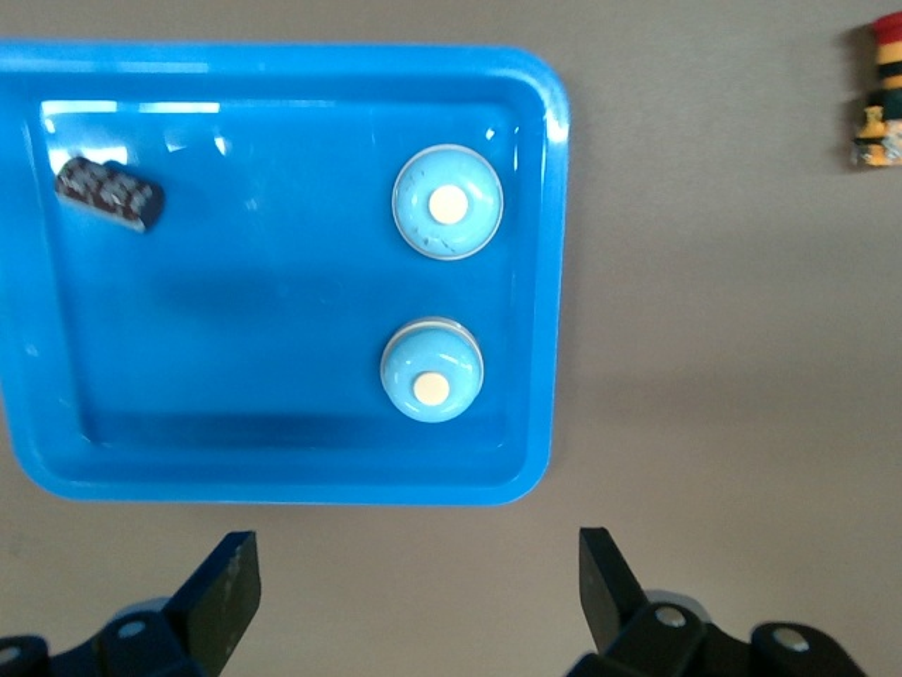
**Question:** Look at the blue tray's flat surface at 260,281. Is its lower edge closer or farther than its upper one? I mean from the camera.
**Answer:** Farther

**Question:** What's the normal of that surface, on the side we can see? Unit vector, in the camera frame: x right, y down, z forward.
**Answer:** (0.00, 0.26, -0.97)

